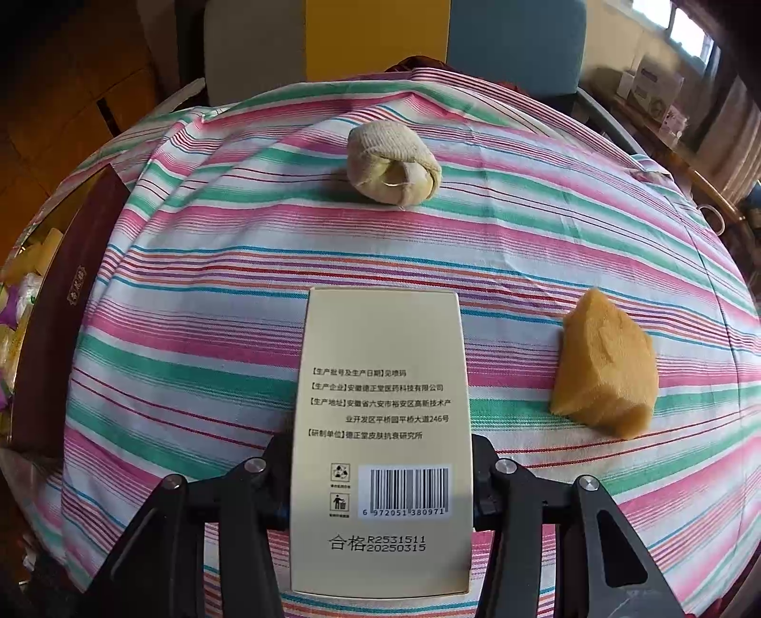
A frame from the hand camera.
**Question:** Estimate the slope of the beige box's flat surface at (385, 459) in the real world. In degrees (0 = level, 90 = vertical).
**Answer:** 2 degrees

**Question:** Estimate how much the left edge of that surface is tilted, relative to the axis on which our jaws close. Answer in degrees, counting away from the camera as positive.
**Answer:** 1

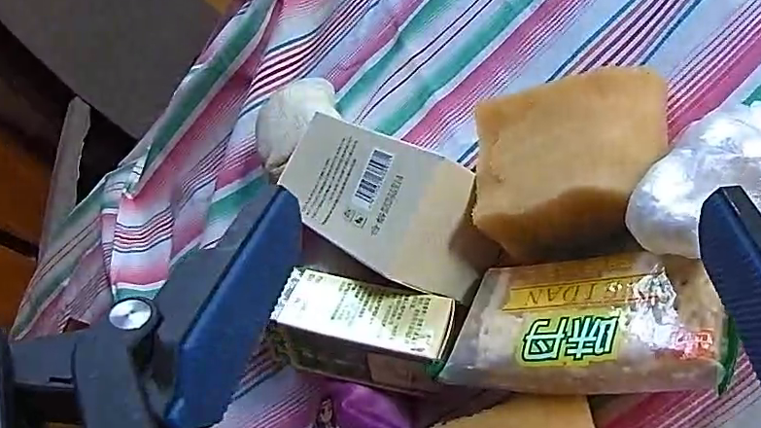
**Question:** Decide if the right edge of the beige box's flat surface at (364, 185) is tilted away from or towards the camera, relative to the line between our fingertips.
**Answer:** towards

